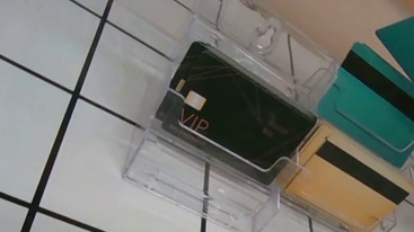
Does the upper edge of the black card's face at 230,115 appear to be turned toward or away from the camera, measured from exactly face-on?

Toward the camera.

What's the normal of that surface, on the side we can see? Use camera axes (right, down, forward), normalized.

(0.04, 0.32, -0.95)

